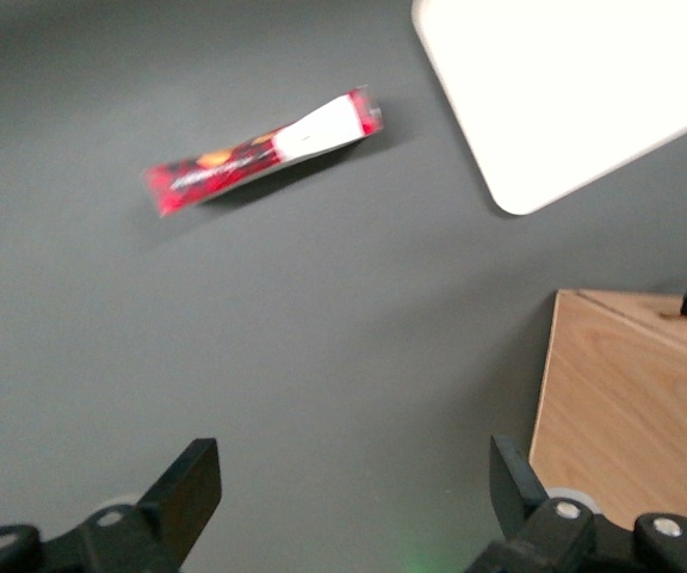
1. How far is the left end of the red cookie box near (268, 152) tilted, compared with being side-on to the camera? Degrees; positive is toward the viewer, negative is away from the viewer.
-5
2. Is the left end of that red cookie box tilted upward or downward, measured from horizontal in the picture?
Downward
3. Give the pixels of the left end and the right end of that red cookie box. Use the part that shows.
(152, 201) and (379, 106)
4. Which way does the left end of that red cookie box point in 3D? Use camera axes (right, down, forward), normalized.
[-0.92, 0.40, 0.05]
